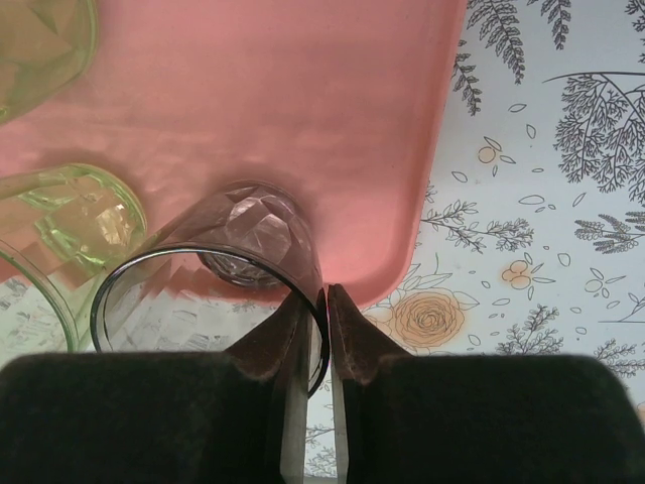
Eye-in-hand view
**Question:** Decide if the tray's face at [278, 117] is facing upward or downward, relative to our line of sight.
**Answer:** Downward

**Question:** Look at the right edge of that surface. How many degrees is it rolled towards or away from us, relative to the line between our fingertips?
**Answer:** 3° towards us

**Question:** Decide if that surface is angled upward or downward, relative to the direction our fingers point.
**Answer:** Upward

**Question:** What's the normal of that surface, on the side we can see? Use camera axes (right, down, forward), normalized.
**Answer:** x=-0.05, y=0.47, z=-0.88

